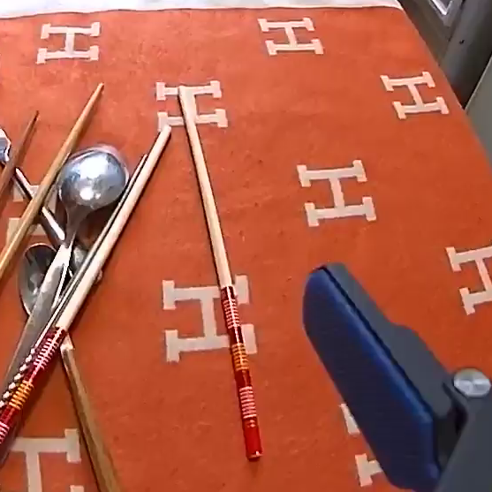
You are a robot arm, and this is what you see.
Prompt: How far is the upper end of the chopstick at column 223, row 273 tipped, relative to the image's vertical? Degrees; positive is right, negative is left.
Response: -11

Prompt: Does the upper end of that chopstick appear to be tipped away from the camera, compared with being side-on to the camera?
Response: yes

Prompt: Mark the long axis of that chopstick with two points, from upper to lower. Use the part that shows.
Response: column 181, row 86 and column 255, row 460

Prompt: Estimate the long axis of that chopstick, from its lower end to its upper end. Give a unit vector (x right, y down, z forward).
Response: x=-0.22, y=-0.87, z=0.45

